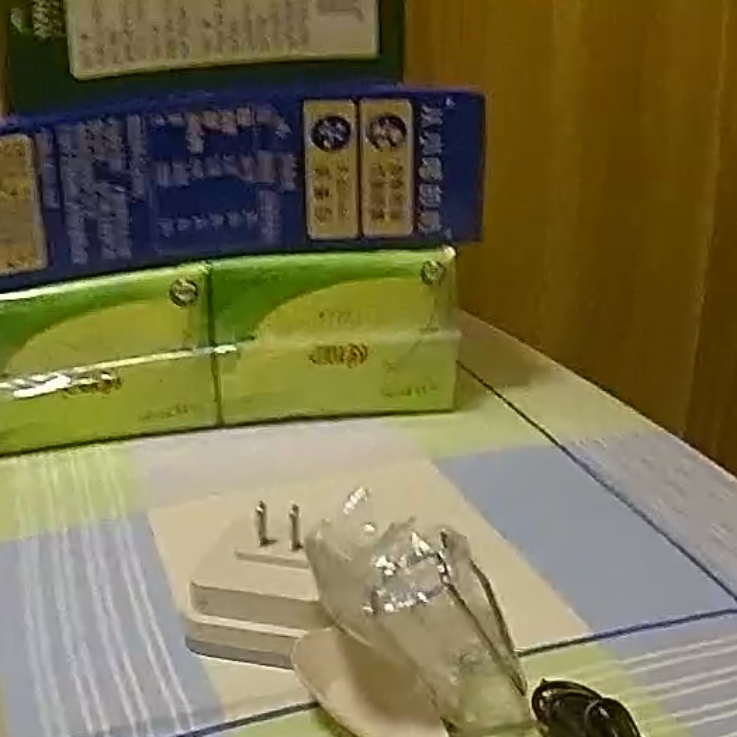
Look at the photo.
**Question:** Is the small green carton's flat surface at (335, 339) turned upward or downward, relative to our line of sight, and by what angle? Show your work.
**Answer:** Normal (right, down, forward): (0.18, 0.26, -0.95)
Result: Downward by 13°.

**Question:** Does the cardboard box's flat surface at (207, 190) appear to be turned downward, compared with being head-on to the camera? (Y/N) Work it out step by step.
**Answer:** Normal (right, down, forward): (0.22, 0.32, -0.92)
Result: Y

